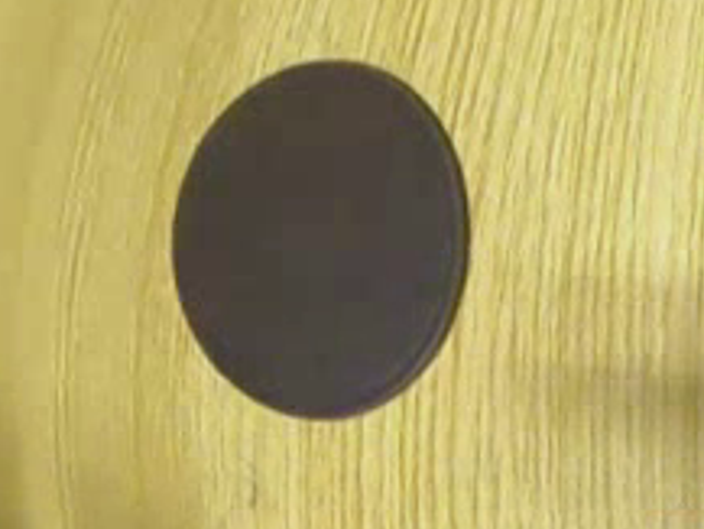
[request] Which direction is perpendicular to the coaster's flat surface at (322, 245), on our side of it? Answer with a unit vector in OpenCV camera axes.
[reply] (-0.61, -0.11, -0.79)
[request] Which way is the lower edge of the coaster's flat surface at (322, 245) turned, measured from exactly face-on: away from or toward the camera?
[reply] Toward
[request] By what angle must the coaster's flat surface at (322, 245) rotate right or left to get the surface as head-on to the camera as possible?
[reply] Turn it 39° right
